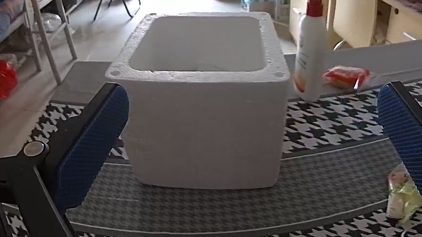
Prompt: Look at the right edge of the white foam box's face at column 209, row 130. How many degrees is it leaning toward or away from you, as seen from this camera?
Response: Toward by 4 degrees

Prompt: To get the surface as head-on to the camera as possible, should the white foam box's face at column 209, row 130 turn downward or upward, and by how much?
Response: Turn it up by 43 degrees

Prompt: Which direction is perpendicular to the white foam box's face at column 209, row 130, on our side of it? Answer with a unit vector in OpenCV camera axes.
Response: [-0.05, 0.65, -0.76]

